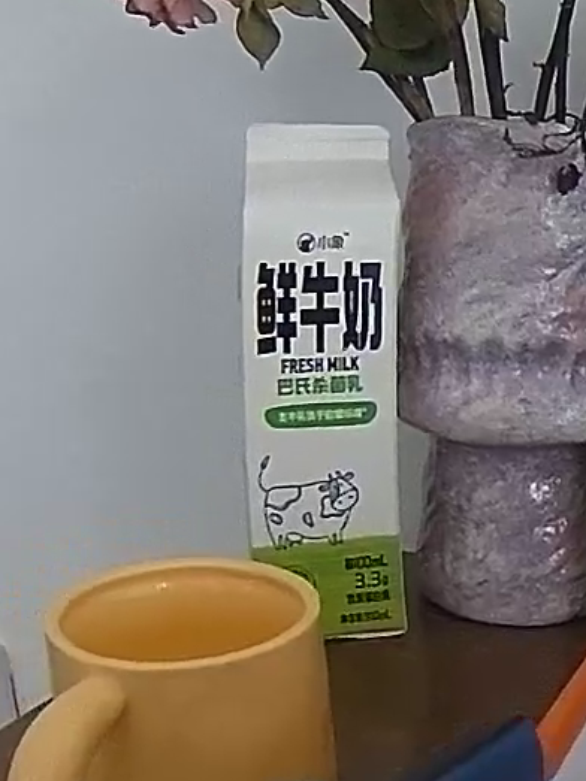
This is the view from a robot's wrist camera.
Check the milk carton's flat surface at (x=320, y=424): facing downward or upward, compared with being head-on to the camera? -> downward
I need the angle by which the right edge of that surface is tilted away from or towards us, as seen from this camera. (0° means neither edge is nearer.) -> 6° away from us
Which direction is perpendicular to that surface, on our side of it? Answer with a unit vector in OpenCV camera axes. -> (0.08, 0.16, -0.98)
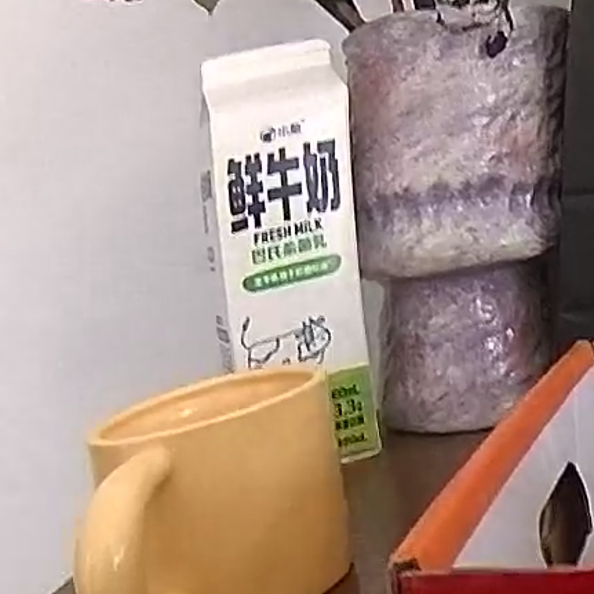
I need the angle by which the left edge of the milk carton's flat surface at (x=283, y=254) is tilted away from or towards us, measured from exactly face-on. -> 10° towards us
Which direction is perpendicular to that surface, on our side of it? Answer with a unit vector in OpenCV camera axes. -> (0.19, 0.03, -0.98)
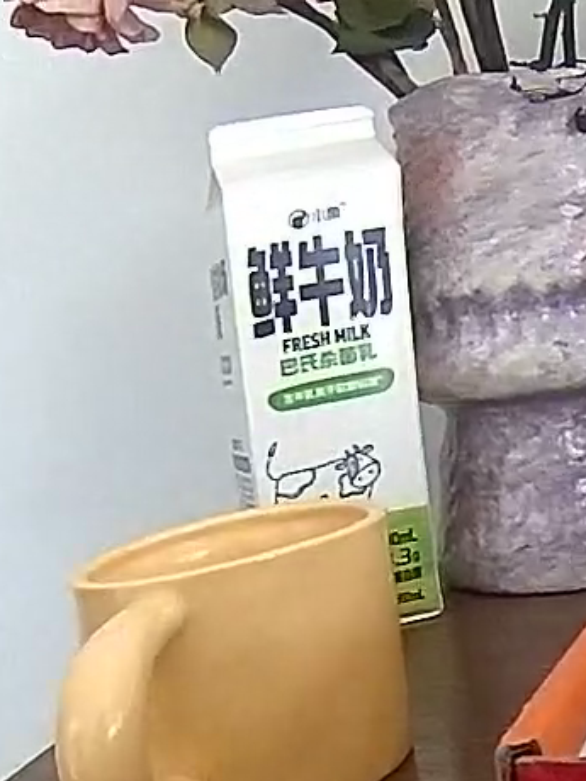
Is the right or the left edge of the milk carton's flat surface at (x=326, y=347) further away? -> the right edge
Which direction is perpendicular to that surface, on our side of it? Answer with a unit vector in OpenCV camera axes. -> (0.17, 0.00, -0.98)
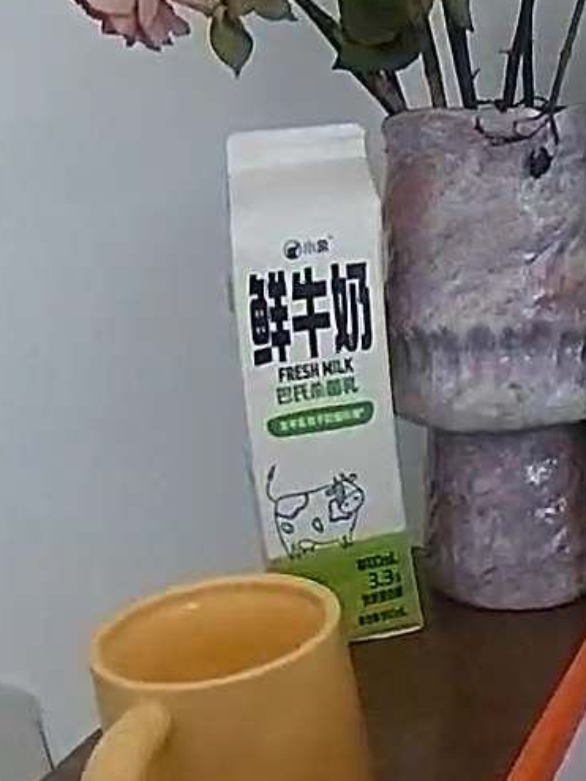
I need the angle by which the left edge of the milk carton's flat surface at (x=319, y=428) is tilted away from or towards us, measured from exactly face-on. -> 8° towards us
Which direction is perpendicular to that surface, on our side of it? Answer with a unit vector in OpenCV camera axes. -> (0.11, 0.16, -0.98)
